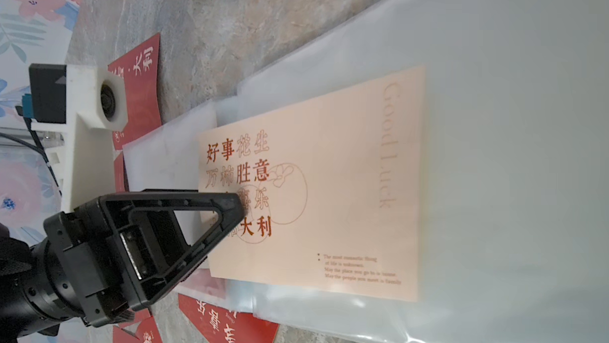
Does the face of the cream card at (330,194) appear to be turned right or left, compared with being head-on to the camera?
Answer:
Left.
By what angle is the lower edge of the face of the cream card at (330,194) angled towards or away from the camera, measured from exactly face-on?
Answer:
0°.
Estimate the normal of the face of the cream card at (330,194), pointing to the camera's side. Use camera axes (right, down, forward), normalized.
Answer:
(-0.60, -0.05, -0.80)
